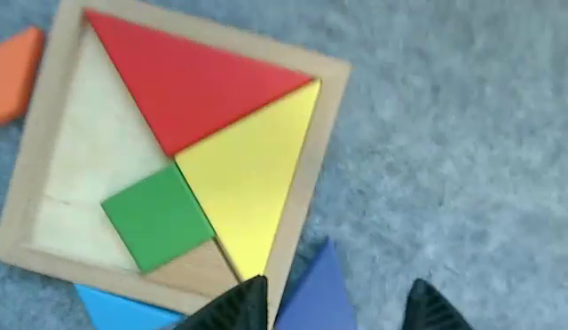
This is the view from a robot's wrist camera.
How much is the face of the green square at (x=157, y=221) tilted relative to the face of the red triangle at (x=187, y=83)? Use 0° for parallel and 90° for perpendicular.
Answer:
1 deg.
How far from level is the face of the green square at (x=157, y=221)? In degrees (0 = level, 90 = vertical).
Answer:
3 deg.
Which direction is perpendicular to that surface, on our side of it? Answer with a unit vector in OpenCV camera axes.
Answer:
(0.01, -0.04, -1.00)
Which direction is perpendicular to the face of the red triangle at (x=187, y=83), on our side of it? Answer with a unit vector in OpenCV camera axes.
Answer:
(0.02, -0.06, -1.00)
